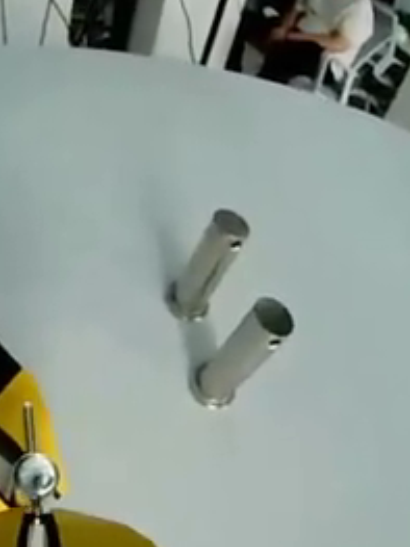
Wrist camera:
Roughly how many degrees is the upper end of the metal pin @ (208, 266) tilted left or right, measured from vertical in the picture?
31 degrees right
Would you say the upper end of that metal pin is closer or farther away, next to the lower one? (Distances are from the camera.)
closer
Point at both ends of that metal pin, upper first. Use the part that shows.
(237, 214) and (176, 317)
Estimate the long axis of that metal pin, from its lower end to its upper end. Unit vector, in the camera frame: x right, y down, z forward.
x=0.41, y=-0.65, z=-0.65
